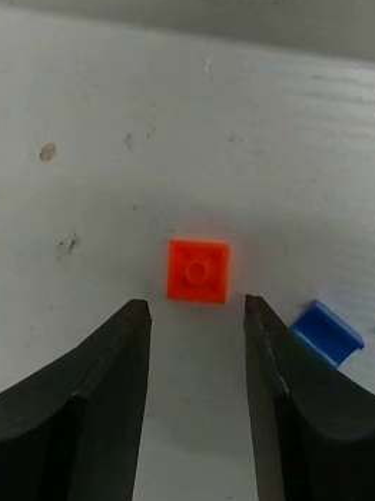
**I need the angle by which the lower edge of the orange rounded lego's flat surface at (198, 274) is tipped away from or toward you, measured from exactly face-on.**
Away by 9°

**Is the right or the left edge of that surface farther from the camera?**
Left

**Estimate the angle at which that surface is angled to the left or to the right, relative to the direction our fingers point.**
Left by 12°

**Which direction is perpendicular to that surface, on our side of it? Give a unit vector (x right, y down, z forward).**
(-0.20, 0.12, -0.97)

